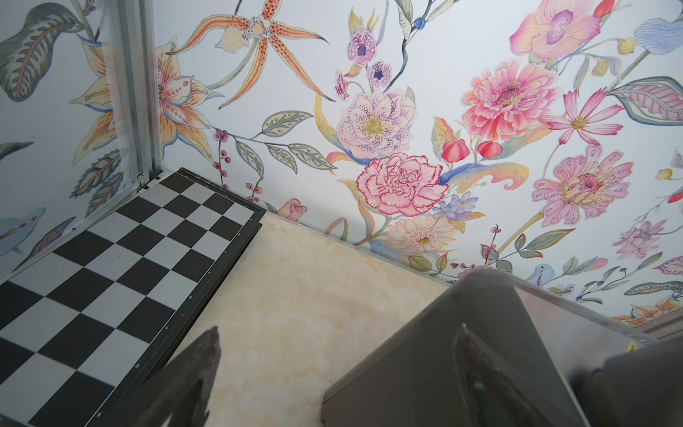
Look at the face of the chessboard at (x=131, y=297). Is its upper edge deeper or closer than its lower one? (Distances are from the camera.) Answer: deeper
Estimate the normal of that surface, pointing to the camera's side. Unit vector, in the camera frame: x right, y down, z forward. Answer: [0.41, -0.68, -0.61]
